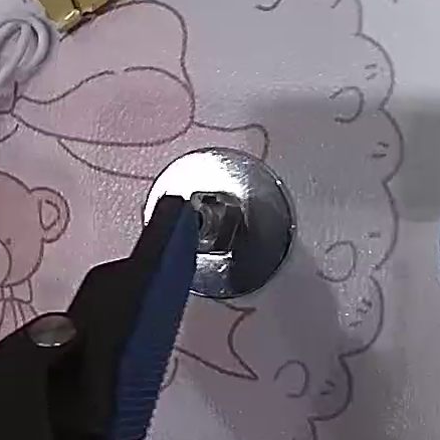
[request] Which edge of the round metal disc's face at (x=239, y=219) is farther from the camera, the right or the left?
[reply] left
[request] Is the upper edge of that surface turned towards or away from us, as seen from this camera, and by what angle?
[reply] 1 deg towards
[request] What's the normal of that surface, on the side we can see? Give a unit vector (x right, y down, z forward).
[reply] (-0.21, 0.01, -0.98)
